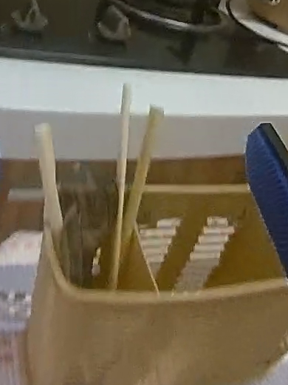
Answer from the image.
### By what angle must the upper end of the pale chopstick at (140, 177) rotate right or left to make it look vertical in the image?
Turn it 13 degrees left.

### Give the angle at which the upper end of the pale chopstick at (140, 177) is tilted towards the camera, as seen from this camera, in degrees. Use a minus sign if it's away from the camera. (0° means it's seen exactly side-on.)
14

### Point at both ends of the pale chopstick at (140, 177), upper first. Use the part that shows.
(156, 106) and (123, 247)

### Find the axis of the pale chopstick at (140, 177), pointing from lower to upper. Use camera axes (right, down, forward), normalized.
x=0.22, y=-0.94, z=-0.27

